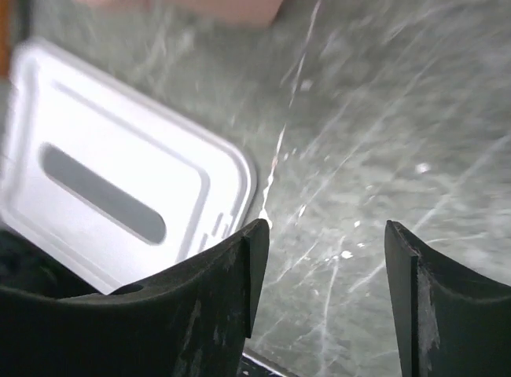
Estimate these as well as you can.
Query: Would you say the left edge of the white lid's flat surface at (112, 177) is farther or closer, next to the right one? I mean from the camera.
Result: Farther.
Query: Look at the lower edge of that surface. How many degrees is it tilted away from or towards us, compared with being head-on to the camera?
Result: Away by 6 degrees.
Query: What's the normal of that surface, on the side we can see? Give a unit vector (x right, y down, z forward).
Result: x=-0.51, y=0.09, z=-0.85
